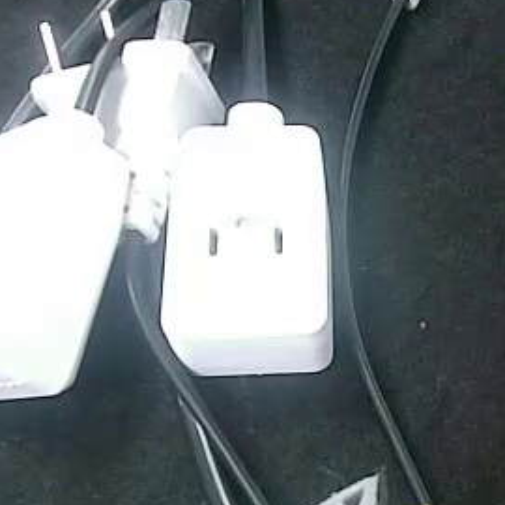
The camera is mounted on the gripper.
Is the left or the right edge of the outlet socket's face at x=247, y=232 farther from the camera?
the left edge
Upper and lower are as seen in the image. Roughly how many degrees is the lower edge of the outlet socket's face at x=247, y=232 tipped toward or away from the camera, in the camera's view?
toward the camera by 33°
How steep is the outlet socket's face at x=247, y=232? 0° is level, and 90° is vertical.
1°
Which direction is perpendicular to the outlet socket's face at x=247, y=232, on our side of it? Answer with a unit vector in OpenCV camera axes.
x=-0.16, y=-0.53, z=-0.84
